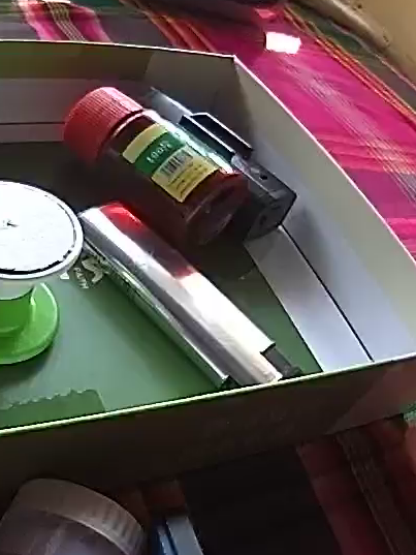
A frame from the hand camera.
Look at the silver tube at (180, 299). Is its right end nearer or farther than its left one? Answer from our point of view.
Nearer

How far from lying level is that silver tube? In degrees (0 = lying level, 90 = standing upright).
0 deg

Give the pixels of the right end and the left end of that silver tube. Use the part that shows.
(275, 391) and (83, 210)

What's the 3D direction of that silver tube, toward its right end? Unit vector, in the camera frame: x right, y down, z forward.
x=0.71, y=0.64, z=-0.31

